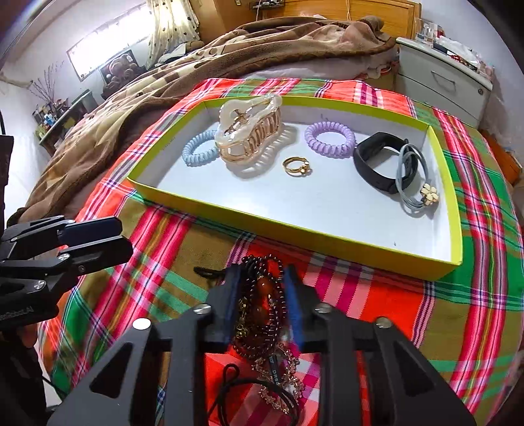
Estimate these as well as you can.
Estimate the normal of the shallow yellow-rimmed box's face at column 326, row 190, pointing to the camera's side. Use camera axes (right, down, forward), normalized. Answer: x=-0.19, y=-0.53, z=-0.82
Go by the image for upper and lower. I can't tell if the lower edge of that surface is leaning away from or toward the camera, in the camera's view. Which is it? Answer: Toward
